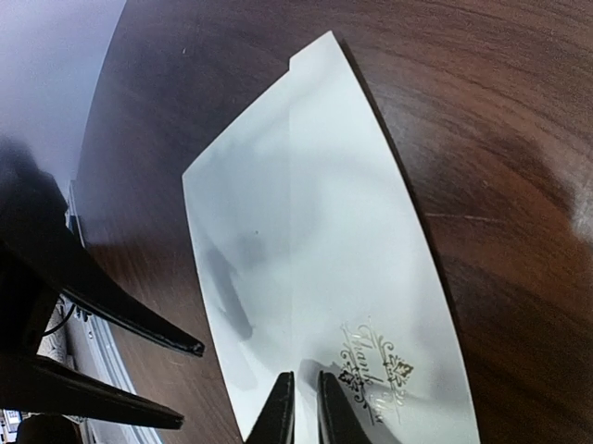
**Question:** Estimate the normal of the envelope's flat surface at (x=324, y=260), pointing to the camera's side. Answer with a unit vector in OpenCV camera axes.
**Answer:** (-0.68, -0.02, -0.73)

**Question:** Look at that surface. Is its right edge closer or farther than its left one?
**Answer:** closer

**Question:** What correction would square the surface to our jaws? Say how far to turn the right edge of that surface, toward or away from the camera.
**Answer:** turn it 41° away from the camera

